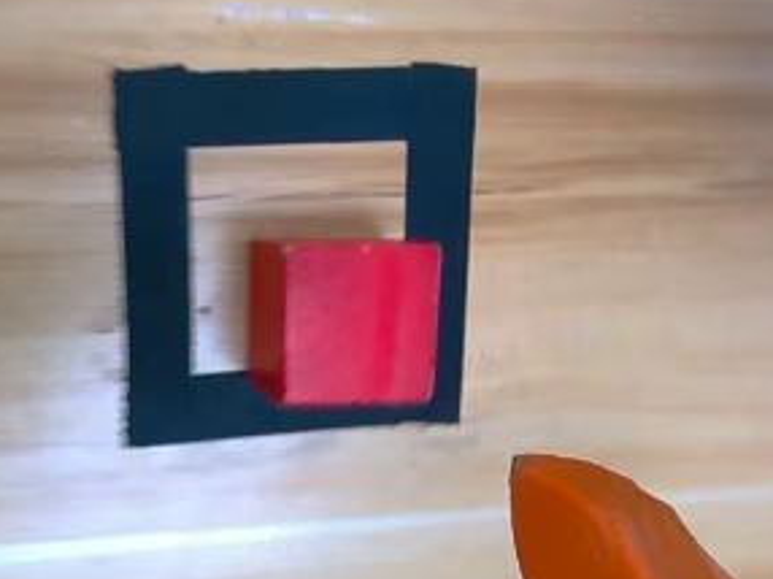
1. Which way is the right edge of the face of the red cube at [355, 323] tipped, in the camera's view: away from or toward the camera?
away
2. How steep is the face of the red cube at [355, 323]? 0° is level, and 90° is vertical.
3 degrees
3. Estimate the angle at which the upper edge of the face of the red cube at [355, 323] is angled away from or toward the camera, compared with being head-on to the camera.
toward by 11 degrees
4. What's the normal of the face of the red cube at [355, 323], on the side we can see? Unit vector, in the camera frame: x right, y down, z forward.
[0.36, 0.15, -0.92]
